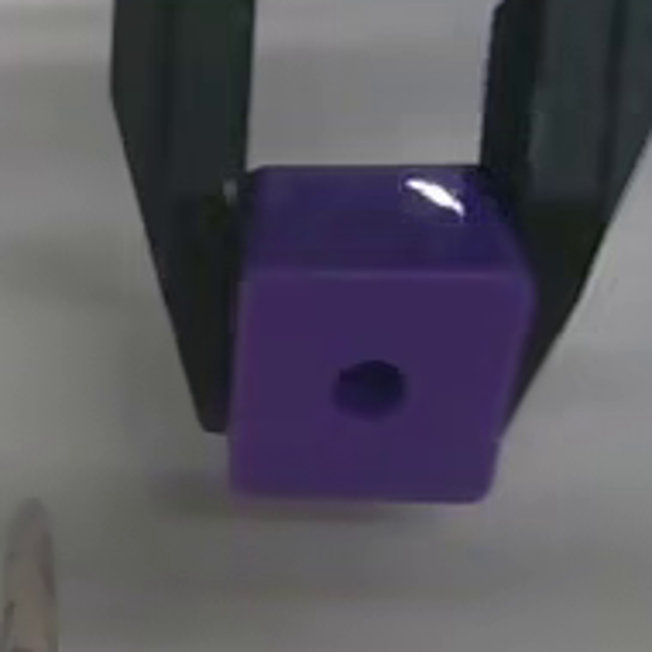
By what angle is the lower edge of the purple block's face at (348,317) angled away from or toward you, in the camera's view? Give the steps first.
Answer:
Normal (right, down, forward): (0.09, 0.44, -0.89)
Result: 26 degrees away from me
